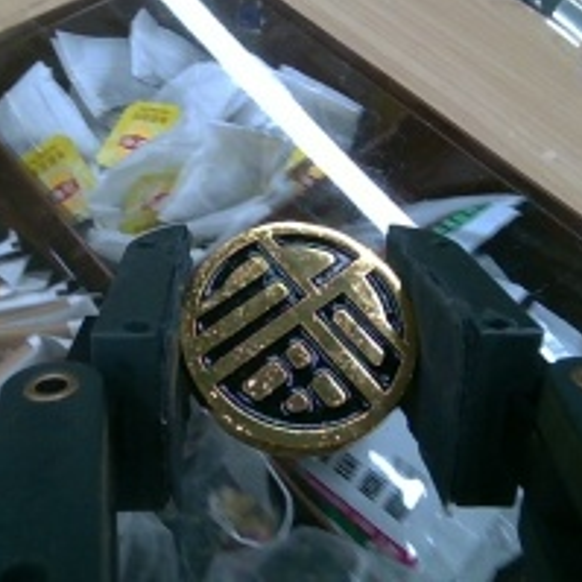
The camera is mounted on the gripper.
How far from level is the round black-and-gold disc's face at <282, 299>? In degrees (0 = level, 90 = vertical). 8°.
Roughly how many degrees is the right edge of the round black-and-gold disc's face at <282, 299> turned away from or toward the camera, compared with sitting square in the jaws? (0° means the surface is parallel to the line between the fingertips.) 2° toward.
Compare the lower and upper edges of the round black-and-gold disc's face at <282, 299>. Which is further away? Upper.
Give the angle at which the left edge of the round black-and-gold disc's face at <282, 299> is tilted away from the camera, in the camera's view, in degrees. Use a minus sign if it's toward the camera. -2
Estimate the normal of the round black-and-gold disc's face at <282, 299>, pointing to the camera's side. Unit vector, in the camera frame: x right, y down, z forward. x=0.05, y=-0.38, z=-0.92
